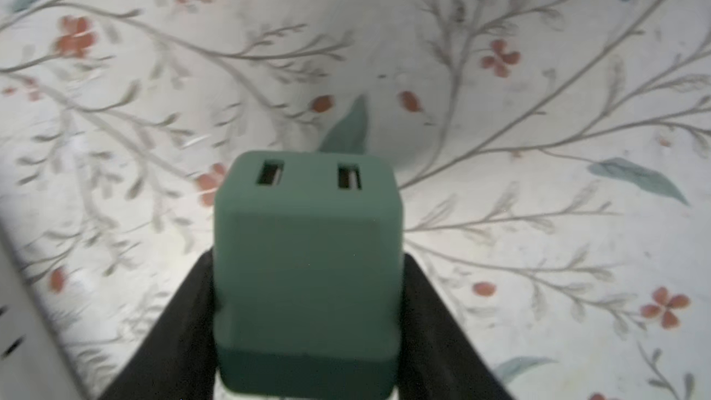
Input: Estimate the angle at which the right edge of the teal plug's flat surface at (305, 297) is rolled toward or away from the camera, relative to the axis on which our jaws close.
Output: Toward the camera by 3°
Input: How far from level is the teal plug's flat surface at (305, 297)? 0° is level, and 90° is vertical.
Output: 3°
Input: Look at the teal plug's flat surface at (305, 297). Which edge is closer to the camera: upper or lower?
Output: The upper edge
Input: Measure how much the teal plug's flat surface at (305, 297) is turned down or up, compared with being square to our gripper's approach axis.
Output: Up by 22°
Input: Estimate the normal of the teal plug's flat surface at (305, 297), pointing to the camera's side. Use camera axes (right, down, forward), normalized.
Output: x=0.07, y=0.41, z=-0.91
